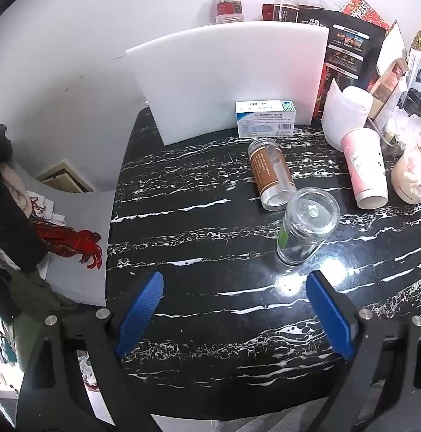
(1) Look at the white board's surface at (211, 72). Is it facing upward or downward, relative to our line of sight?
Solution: downward
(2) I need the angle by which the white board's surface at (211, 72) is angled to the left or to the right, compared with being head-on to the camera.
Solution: 0 degrees
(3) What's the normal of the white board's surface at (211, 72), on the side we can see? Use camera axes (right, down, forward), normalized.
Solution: [0.03, 0.91, -0.41]
